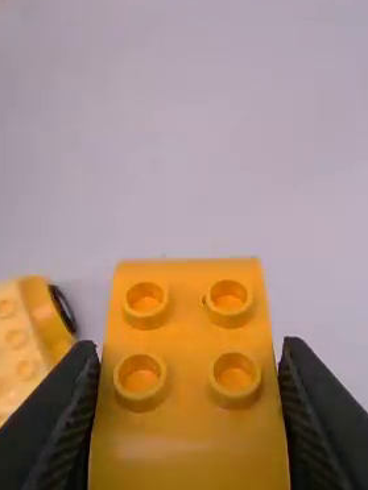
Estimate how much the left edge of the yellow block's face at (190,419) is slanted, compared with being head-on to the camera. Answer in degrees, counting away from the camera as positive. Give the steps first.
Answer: Normal (right, down, forward): (-0.01, -0.62, -0.79)
Result: 0
